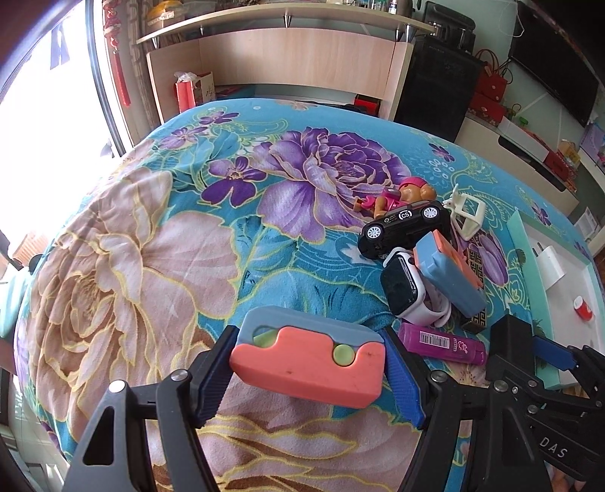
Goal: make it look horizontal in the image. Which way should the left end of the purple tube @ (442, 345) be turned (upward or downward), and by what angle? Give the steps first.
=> Ends: left (397, 334); right (487, 355)
Result: Turn it 13° down
